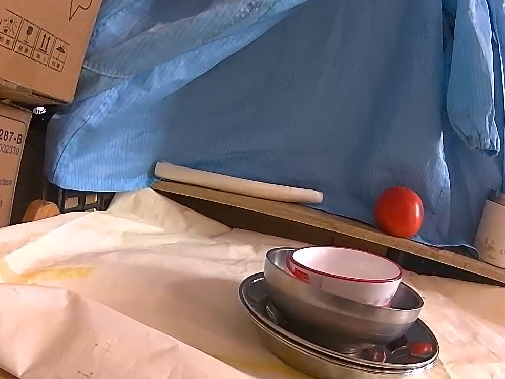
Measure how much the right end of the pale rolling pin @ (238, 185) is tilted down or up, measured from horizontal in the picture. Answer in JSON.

{"direction": "down", "degrees": 11}

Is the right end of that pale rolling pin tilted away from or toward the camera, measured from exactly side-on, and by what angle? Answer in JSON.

{"direction": "away", "degrees": 5}

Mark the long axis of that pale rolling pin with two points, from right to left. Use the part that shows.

(322, 202) and (154, 170)

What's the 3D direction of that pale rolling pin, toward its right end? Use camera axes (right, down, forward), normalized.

(0.97, 0.19, 0.12)

